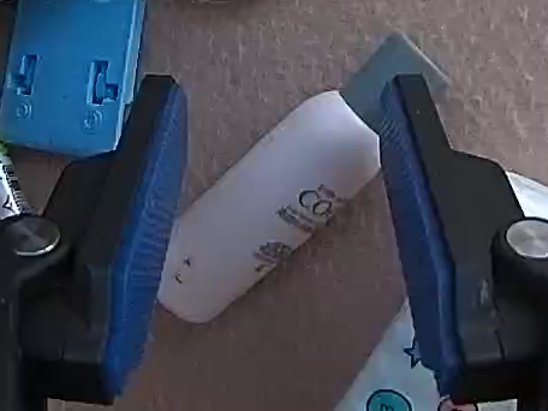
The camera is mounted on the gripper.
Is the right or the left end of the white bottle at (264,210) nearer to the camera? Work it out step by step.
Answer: Ends: right (361,112); left (163,305)
Axis, left to right (right, down, forward): x=0.66, y=-0.66, z=-0.36
Result: Right.
